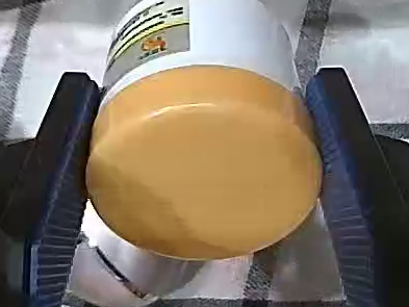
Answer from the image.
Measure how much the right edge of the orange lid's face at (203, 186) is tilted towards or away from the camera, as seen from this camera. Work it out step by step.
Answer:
Normal (right, down, forward): [0.03, 0.64, -0.77]
Result: Away by 2 degrees.
